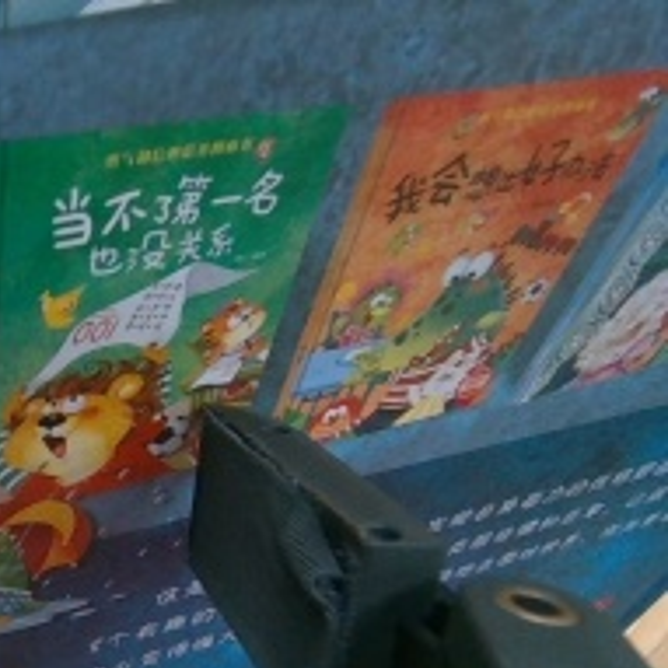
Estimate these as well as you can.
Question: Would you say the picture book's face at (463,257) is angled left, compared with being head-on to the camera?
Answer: No

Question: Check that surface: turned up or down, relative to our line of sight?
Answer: Down

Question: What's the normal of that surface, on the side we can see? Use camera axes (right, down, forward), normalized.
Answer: (0.62, 0.50, -0.61)

